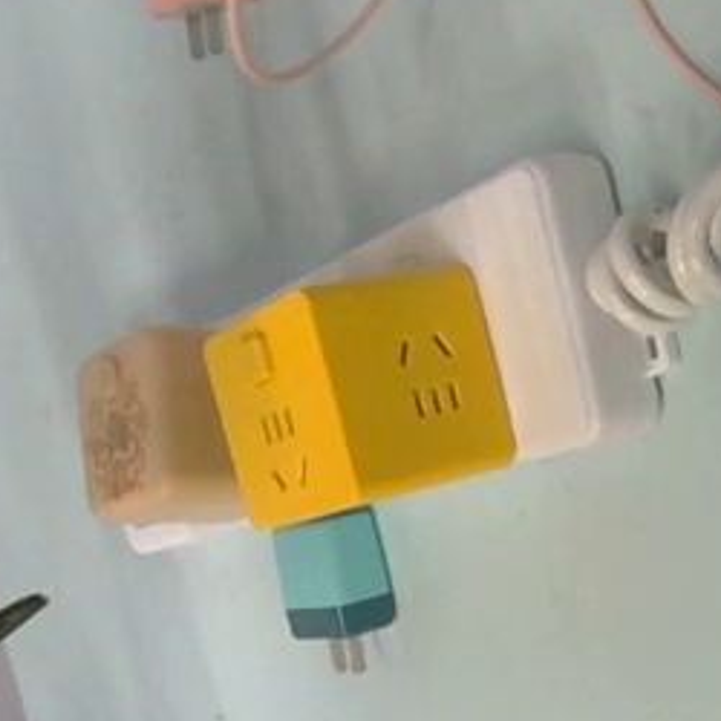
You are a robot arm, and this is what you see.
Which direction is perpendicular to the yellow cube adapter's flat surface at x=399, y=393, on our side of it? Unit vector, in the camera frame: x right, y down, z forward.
[0.53, -0.24, -0.81]

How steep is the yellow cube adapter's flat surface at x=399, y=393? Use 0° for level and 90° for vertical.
87°

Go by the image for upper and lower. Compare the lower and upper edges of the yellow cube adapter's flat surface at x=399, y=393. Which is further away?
upper

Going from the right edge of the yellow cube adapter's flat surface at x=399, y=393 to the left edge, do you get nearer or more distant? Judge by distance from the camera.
nearer

